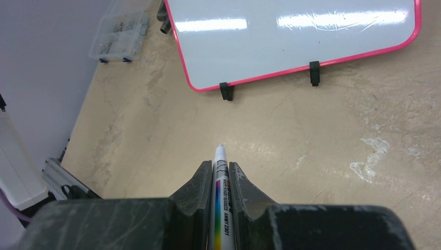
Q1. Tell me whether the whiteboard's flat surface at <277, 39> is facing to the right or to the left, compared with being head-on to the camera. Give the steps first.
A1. Normal (right, down, forward): x=-0.46, y=0.30, z=-0.84
Result: left

